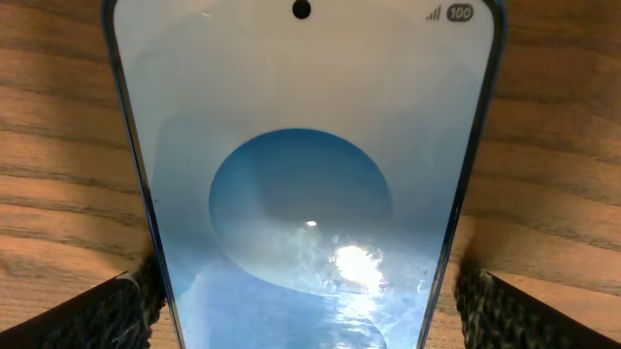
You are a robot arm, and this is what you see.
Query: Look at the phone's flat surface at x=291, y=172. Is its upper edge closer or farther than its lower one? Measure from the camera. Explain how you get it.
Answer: Normal (right, down, forward): x=-0.04, y=0.43, z=-0.90
Result: Closer.
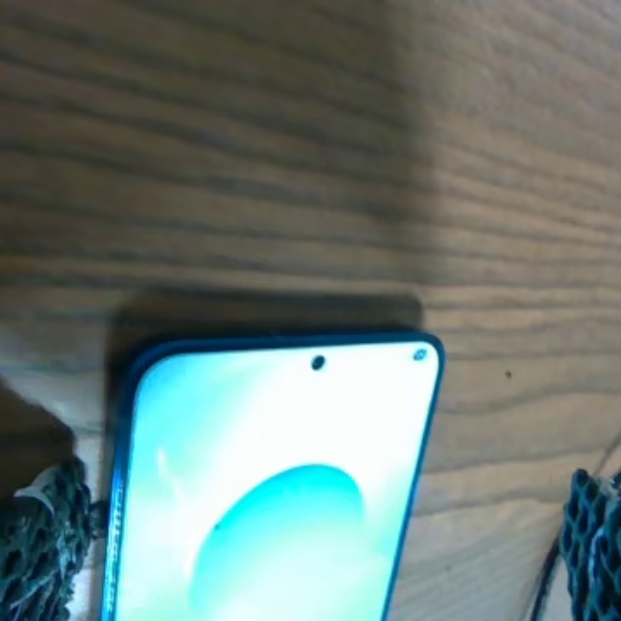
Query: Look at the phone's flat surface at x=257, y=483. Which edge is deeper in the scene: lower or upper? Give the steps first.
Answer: Normal (right, down, forward): x=0.56, y=0.26, z=-0.79
Result: The lower edge.
